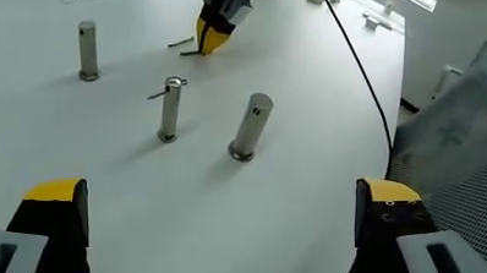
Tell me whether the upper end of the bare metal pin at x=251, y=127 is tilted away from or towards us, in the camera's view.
towards us

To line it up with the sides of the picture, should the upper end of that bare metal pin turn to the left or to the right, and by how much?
turn it 24 degrees to the left

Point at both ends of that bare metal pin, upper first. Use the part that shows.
x=265, y=95 and x=236, y=159

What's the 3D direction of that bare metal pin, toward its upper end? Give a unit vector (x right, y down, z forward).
(0.28, -0.65, -0.70)

